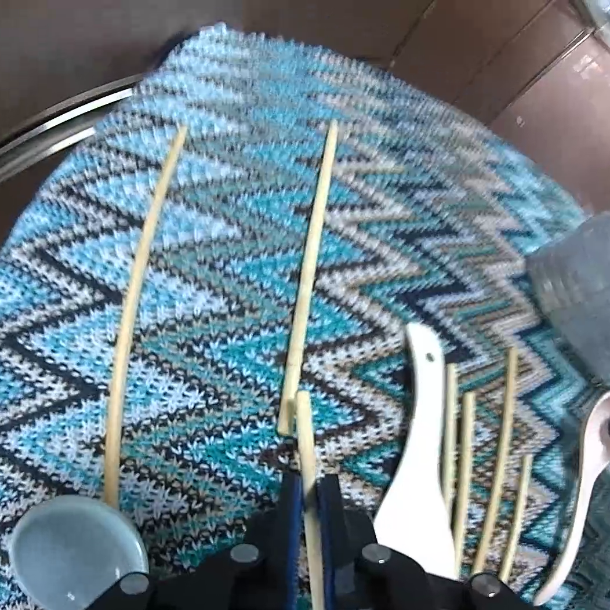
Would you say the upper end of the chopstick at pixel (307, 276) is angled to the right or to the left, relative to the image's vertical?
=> To the right
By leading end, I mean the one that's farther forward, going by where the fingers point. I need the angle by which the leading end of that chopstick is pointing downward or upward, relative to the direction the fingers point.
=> Upward by 62 degrees
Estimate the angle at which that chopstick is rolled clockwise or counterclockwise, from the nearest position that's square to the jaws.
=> Clockwise by 8 degrees
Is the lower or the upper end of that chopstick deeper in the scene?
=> The upper end
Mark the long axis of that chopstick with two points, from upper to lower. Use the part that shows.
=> (335, 121) and (282, 435)
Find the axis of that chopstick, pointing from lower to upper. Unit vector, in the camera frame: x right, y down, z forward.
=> (0.14, -0.88, 0.44)
